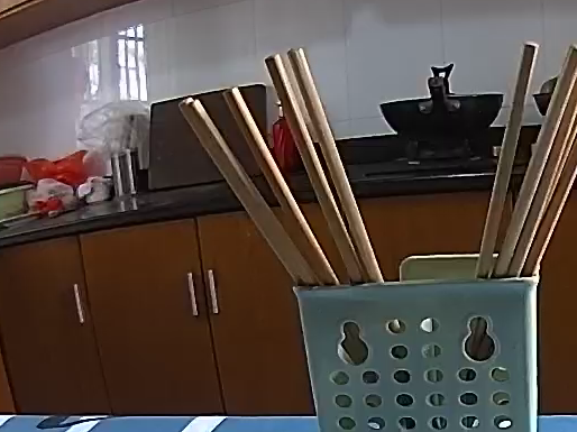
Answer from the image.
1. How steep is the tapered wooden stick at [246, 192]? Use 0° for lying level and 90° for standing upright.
59 deg
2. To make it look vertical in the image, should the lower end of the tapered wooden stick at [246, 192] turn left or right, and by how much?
turn it 34 deg left
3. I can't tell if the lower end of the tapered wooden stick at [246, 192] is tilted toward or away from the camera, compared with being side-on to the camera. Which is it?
away
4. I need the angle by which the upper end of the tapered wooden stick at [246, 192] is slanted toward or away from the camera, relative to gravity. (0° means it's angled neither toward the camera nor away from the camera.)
16 deg toward
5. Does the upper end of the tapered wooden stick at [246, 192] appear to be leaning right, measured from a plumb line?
no
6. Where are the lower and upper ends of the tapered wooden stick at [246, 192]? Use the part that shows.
[309, 285] and [184, 99]
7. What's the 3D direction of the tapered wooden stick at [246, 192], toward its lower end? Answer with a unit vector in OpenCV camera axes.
(0.53, 0.78, 0.34)
